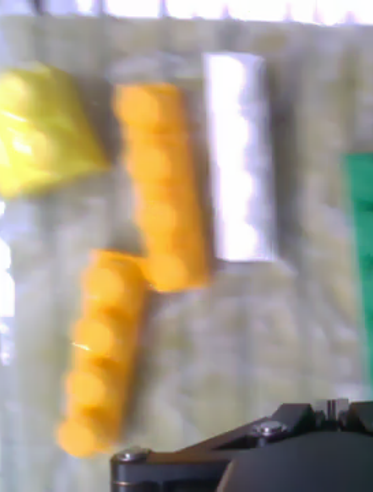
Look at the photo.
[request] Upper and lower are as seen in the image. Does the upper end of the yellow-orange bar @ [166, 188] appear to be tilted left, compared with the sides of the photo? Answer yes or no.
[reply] Yes.
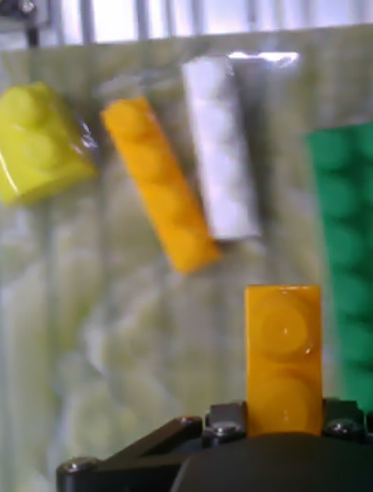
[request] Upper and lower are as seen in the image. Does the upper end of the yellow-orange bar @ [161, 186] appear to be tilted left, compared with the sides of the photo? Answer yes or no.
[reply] Yes.
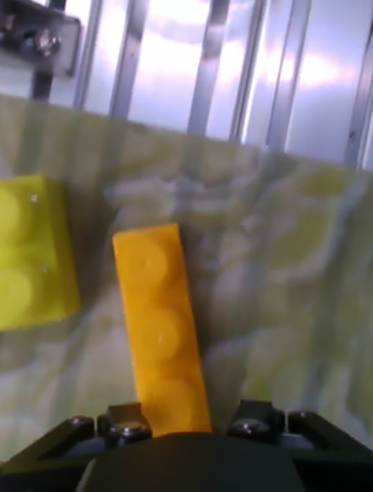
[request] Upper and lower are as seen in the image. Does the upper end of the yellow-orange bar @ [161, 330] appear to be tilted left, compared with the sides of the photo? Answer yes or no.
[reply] Yes.
